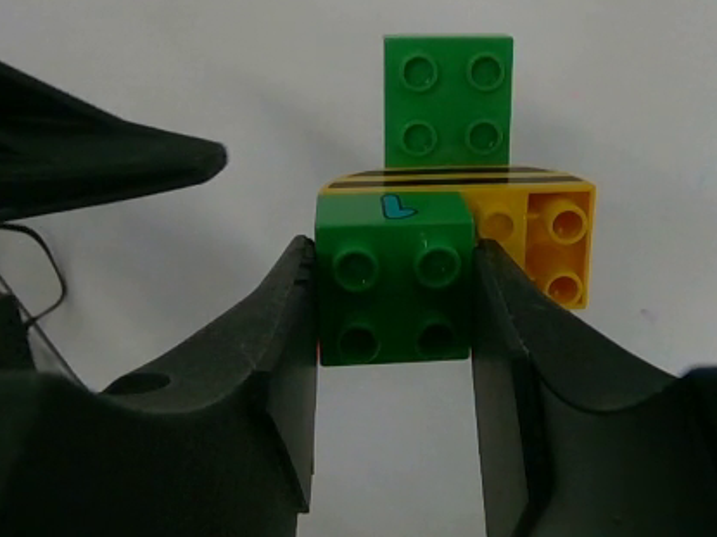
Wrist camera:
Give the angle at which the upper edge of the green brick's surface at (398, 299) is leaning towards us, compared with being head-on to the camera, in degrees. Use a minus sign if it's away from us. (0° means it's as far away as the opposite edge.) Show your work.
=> Normal (right, down, forward): [-0.02, 0.37, -0.93]
Result: 24
